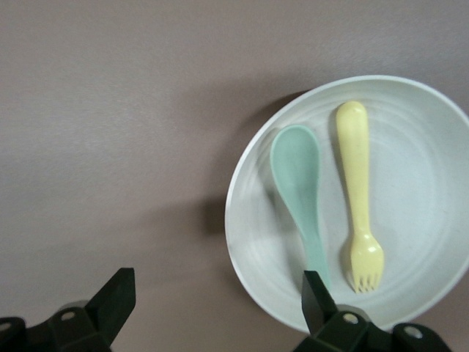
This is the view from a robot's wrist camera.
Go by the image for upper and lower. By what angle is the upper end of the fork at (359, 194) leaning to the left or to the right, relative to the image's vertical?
left by 7°
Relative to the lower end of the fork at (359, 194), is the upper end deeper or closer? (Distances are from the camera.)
closer
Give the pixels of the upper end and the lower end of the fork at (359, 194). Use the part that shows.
(348, 101) and (370, 292)
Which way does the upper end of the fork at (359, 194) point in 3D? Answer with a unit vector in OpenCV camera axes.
(-0.20, -0.96, -0.20)
